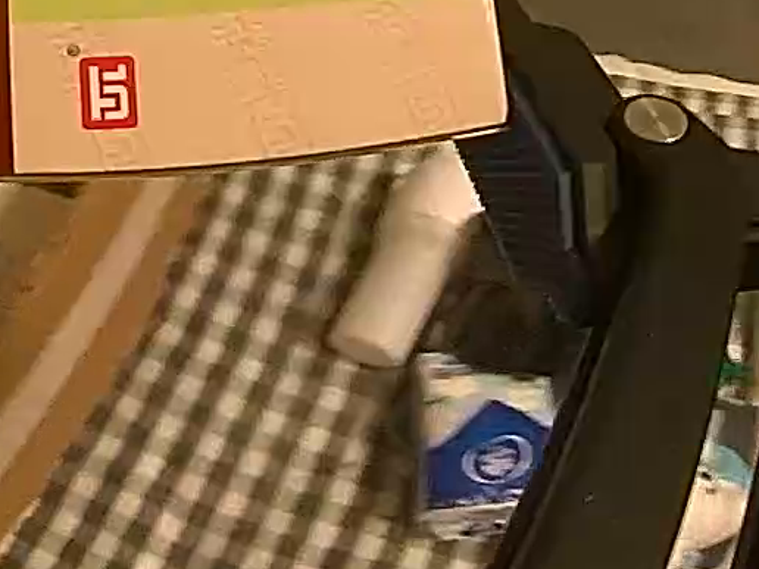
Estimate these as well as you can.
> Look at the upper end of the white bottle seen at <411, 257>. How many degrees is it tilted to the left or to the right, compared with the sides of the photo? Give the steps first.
Ends: upper <452, 147>; lower <366, 365>
Result: to the right by 22 degrees
